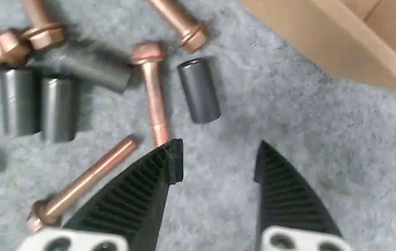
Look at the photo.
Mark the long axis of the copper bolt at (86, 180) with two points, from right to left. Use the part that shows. (134, 140) and (29, 228)
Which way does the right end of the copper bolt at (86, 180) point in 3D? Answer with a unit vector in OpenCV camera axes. (0.77, -0.64, -0.04)
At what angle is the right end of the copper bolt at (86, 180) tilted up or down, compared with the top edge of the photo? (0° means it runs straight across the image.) 40 degrees up
